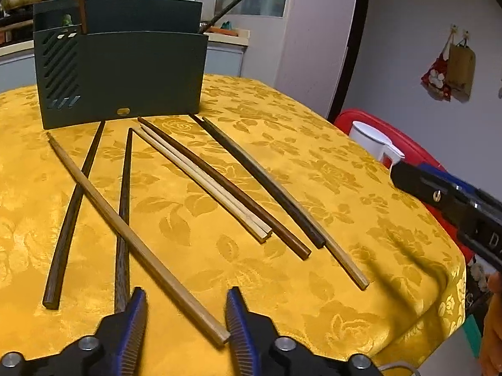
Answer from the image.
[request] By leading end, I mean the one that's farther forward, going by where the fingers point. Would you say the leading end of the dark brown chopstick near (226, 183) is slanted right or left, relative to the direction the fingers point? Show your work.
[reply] Ends: left (138, 117); right (309, 256)
Axis, right to left (right, down, forward): (-0.68, -0.53, 0.50)
Fingers: (-0.26, -0.10, 0.96)
Result: left
